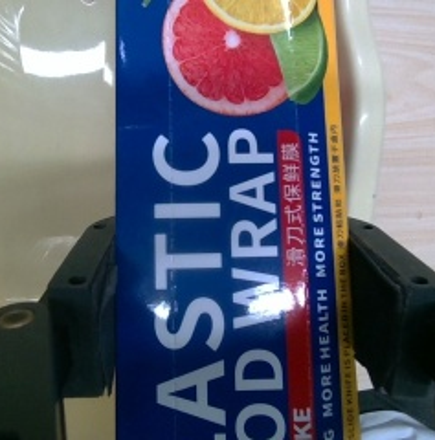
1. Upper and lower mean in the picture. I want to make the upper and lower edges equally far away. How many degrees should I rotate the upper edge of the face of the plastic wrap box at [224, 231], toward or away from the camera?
turn it toward the camera by 5°
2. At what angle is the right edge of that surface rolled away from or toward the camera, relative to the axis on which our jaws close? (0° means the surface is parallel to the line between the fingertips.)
away from the camera by 3°
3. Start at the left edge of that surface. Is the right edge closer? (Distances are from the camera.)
no
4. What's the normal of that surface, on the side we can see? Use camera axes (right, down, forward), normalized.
x=0.12, y=-0.11, z=-0.99
